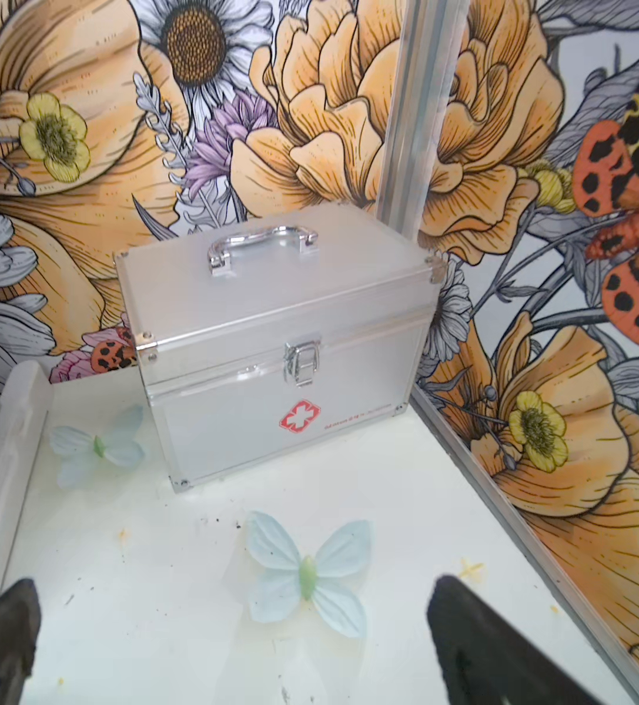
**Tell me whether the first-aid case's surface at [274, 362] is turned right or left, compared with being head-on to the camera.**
Right

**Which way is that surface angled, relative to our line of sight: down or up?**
Down

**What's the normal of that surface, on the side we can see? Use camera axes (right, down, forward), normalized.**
(0.47, 0.57, -0.67)

